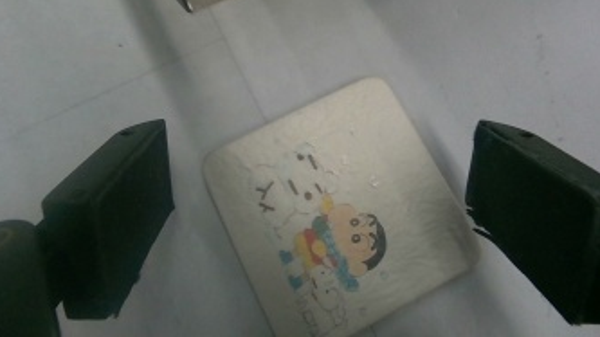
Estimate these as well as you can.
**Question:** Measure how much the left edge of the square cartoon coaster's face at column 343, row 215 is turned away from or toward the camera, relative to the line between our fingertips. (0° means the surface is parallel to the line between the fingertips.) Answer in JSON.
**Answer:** {"direction": "away", "degrees": 1}

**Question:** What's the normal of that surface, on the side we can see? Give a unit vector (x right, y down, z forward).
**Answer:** [0.03, -0.17, -0.99]

